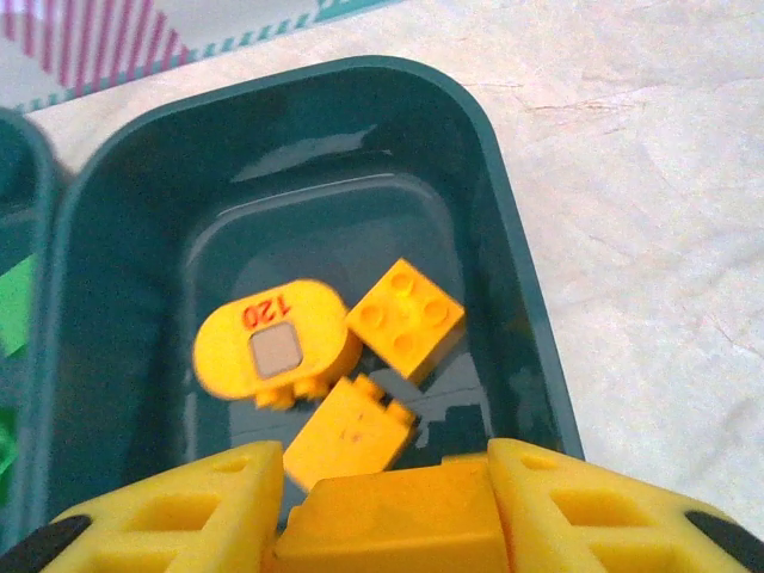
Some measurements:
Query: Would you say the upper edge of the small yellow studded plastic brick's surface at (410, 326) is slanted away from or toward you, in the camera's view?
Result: away
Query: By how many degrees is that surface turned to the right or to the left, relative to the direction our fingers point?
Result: left by 5 deg
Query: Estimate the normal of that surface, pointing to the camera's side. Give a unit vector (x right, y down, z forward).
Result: [-0.08, -0.23, -0.97]
